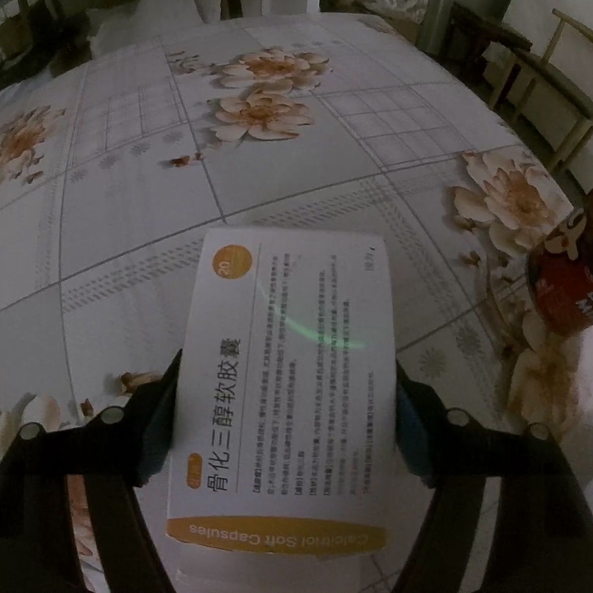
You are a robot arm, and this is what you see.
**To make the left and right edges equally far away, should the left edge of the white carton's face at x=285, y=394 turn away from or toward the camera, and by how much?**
0°

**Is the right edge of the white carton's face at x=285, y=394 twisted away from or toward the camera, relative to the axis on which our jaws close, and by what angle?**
1° toward the camera

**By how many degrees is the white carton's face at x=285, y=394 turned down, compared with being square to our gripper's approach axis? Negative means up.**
-43

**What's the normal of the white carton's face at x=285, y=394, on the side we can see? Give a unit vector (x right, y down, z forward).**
x=0.04, y=-0.41, z=-0.91

